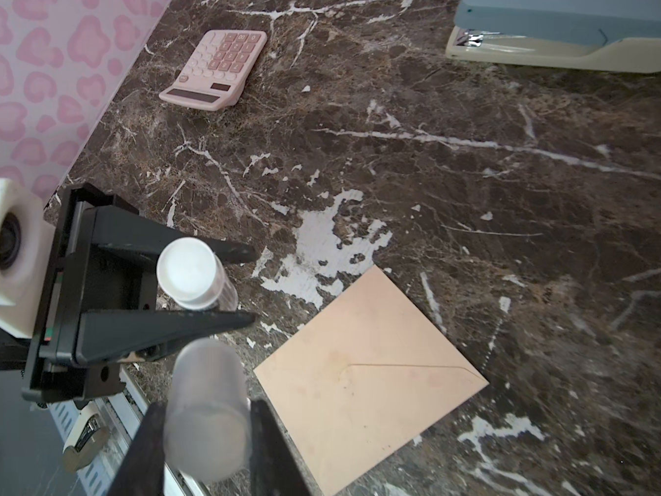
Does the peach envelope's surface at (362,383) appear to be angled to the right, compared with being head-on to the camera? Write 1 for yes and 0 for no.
0
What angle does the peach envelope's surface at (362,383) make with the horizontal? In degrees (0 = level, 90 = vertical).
1°
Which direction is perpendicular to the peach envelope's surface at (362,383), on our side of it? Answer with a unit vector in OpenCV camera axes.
x=-0.20, y=-0.20, z=-0.96
